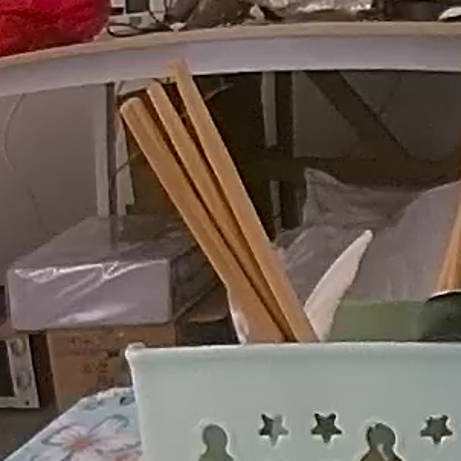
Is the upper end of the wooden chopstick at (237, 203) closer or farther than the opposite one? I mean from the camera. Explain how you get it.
Ends: upper (175, 61); lower (306, 344)
Axis, lower to upper (right, down, forward): (-0.46, -0.87, -0.16)
Result: closer
